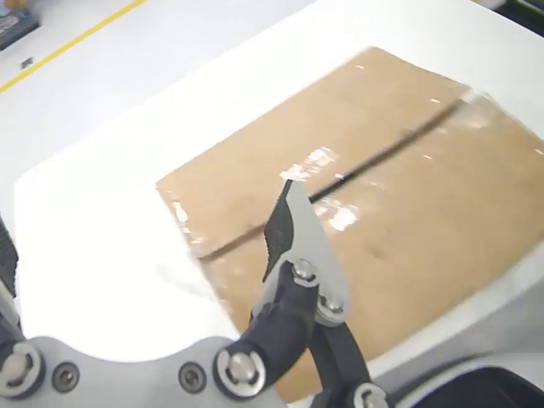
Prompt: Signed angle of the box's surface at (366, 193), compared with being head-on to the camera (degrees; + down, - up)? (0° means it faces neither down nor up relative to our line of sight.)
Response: -27

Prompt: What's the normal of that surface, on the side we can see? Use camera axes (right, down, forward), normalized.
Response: x=-0.03, y=-0.41, z=-0.91

